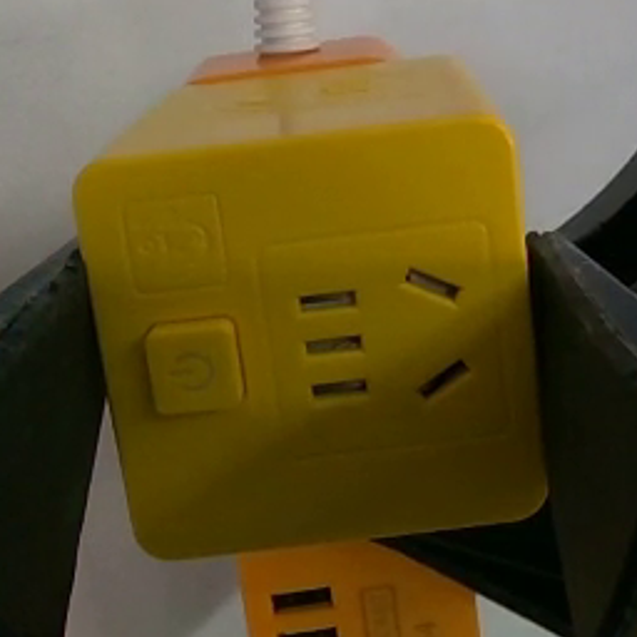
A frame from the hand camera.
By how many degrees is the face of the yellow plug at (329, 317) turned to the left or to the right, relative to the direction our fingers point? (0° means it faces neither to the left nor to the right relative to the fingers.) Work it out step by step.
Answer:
Normal (right, down, forward): (-0.03, 0.35, -0.94)
Fingers: (0.03, -0.88, 0.48)
Result: 1° to the right
